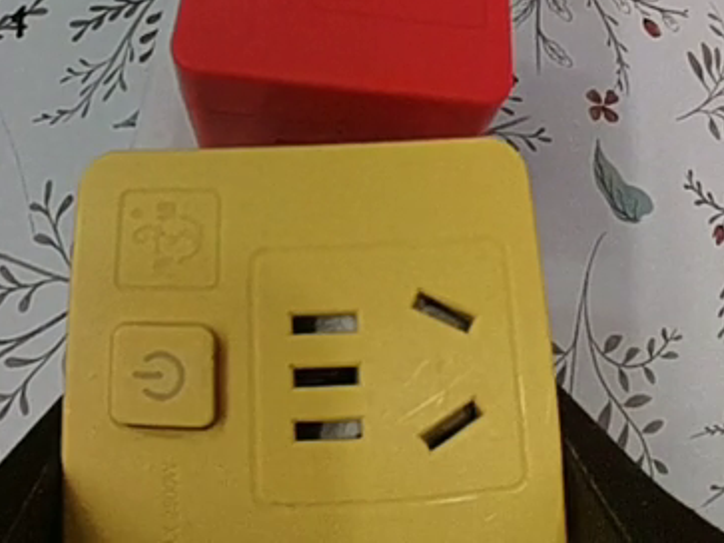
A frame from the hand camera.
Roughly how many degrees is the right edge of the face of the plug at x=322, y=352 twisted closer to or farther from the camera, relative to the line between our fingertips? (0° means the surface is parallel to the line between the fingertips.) 0 degrees
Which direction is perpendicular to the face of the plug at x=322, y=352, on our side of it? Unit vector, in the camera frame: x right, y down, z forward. (0.07, -0.19, -0.98)
